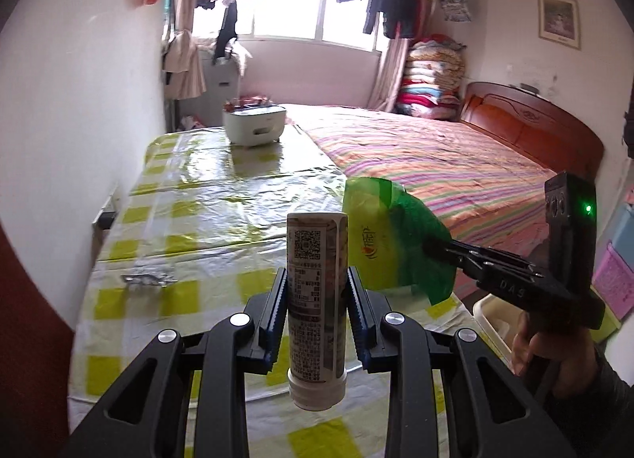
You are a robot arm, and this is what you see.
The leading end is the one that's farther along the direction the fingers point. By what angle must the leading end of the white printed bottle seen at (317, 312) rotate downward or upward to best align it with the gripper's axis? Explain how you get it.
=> Ends: upper (316, 212); lower (319, 410)
Axis, lower to upper (right, down, forward): x=-0.02, y=-1.00, z=0.09
Fingers: x=-0.01, y=-0.33, z=0.94
Result: turn it 65 degrees down
